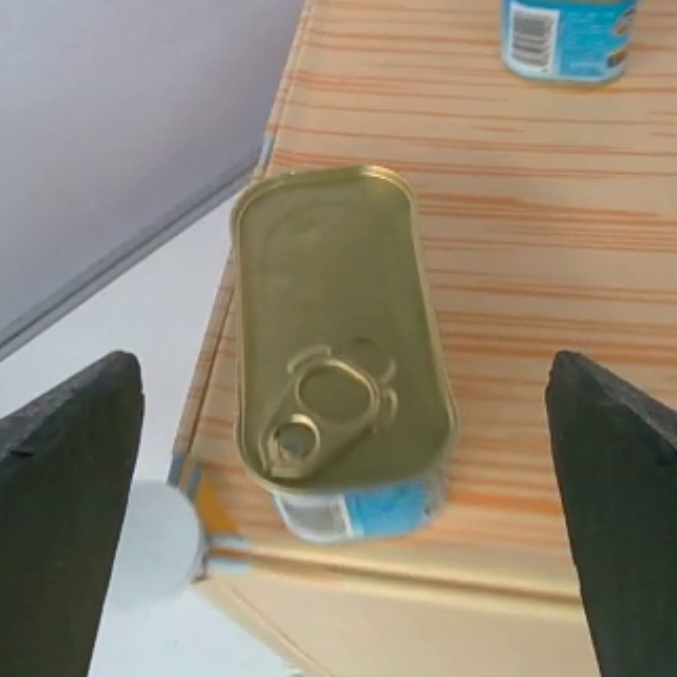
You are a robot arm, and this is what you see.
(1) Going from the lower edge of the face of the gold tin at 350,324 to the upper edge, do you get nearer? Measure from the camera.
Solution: No
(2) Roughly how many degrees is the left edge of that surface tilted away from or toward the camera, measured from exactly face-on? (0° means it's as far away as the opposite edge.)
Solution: 6° away from the camera
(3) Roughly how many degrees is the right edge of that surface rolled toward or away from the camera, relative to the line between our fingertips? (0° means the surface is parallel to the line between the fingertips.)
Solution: 5° toward the camera
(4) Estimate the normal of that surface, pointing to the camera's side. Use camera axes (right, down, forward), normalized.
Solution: x=-0.10, y=-0.51, z=-0.85
